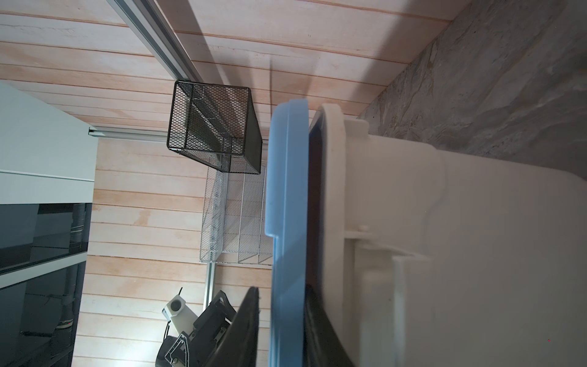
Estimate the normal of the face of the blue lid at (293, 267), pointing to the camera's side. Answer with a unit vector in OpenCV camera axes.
[0.09, -0.11, -0.99]
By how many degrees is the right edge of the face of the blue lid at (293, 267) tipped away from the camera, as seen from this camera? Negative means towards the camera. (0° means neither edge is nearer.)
6
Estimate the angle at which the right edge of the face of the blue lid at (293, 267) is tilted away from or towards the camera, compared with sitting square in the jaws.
1 deg away.
